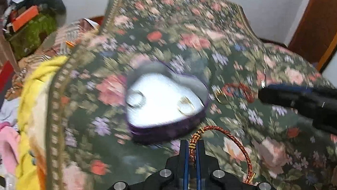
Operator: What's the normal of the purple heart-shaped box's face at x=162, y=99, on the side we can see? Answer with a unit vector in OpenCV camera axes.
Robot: (0.04, -0.66, -0.75)
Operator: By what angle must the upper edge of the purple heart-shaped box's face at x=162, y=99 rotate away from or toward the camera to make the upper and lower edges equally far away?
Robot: Turn it 40 degrees toward the camera.
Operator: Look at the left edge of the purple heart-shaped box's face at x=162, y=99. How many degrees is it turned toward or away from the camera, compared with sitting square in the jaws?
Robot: 9 degrees toward.
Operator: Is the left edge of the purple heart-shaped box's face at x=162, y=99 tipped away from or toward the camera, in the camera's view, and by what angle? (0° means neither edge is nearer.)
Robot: 1 degree toward.
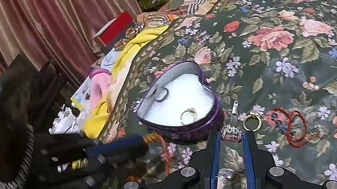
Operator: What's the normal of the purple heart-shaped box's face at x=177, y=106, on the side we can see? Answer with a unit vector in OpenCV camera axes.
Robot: (-0.48, -0.60, -0.64)
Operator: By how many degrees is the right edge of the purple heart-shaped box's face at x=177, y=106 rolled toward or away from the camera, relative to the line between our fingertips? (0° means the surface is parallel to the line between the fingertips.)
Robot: 15 degrees toward.
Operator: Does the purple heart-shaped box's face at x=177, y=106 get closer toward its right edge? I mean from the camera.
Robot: Yes.
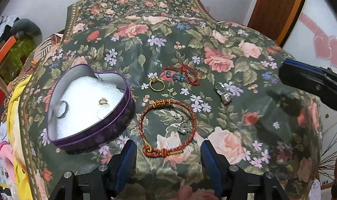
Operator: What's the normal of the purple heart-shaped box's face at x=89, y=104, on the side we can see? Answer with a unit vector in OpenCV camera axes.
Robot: (0.06, -0.55, -0.83)
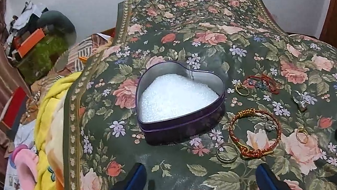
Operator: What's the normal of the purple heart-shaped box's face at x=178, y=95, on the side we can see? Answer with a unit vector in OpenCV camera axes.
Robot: (-0.15, -0.72, -0.67)
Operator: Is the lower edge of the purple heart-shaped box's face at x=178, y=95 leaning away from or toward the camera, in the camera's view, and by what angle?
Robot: 47 degrees toward.
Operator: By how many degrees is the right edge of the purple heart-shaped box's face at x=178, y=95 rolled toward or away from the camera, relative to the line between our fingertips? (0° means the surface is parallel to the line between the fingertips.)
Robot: 0 degrees.
